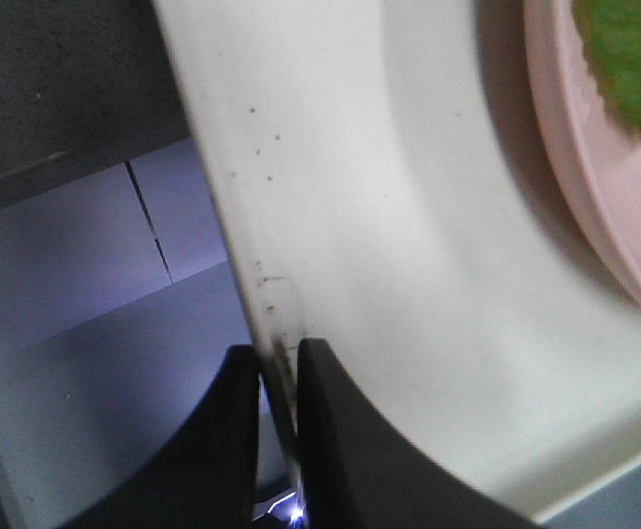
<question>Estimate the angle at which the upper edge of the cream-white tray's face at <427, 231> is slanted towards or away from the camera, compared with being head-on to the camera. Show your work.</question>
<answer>Normal (right, down, forward): (0.34, 0.08, -0.94)
Result: towards by 2°</answer>
